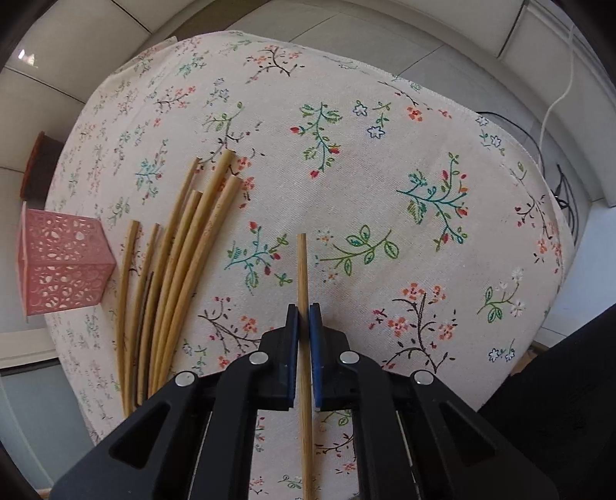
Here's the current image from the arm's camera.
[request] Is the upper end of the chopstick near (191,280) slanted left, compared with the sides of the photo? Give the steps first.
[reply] Ends: upper (237,176); lower (160,388)
Result: No.
